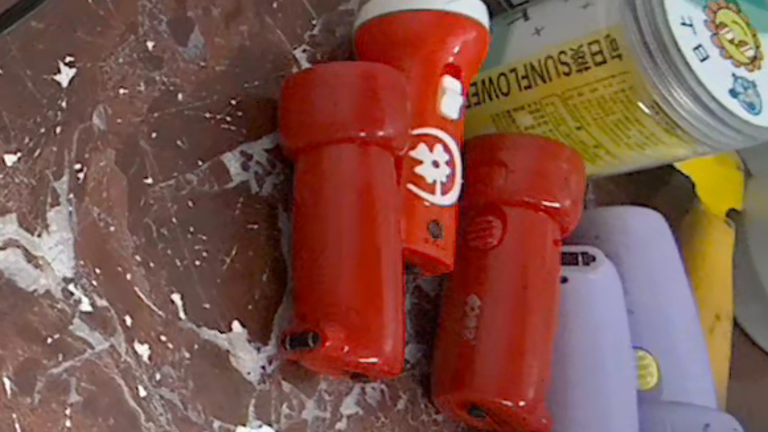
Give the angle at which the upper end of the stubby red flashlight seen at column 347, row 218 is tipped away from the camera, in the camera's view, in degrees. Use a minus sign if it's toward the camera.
19

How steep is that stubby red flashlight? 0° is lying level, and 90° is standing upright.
4 degrees

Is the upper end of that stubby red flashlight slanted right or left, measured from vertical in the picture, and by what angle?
Right by 1 degree

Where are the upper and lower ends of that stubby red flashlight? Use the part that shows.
column 350, row 61 and column 344, row 376

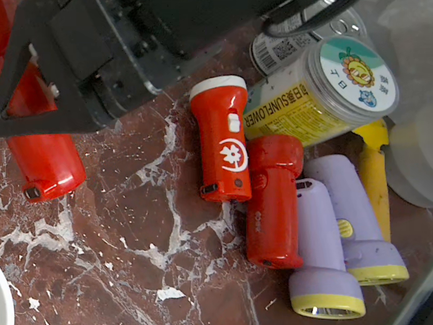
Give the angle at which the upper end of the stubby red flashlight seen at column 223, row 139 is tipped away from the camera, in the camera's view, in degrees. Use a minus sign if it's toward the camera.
19

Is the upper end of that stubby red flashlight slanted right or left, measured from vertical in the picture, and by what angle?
Left by 3 degrees

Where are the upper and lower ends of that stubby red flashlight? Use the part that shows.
column 219, row 76 and column 226, row 201

